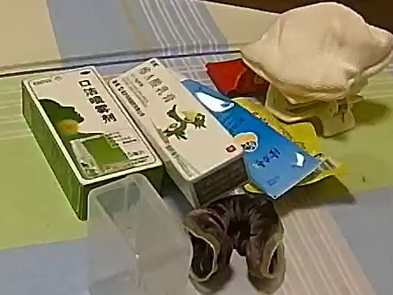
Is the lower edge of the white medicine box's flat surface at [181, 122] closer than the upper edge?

Yes.

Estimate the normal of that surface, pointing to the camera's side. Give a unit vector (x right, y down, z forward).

[-0.24, -0.70, -0.67]

